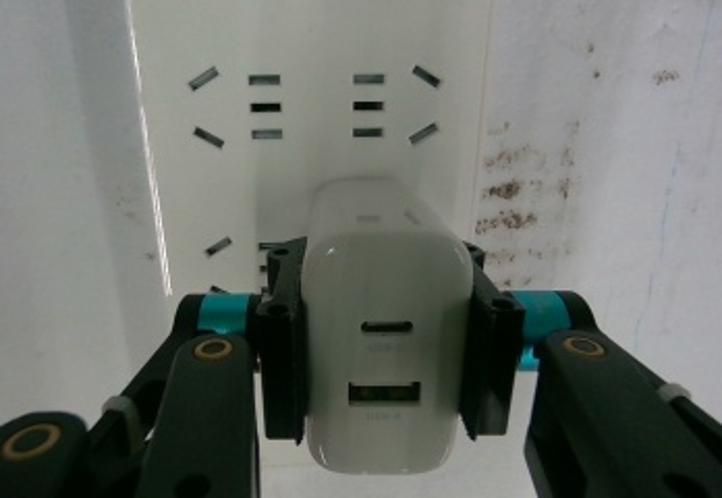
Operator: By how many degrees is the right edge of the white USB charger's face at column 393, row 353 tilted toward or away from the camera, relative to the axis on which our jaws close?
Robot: 1° away.
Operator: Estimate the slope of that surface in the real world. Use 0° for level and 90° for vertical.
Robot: 4°.
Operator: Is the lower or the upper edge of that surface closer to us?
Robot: Upper.
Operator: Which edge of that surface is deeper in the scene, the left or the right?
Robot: Right.
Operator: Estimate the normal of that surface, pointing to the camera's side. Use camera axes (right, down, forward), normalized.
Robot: [0.10, 0.28, -0.96]
